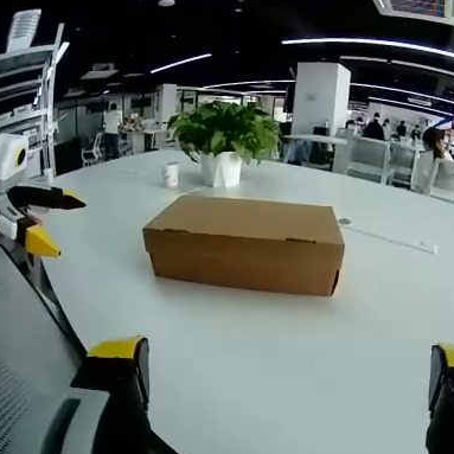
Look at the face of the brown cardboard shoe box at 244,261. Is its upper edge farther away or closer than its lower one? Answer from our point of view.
closer
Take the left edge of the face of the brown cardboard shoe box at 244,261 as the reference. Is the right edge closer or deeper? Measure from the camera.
closer
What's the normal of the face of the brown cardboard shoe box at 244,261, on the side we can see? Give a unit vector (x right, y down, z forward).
x=-0.25, y=0.43, z=-0.87
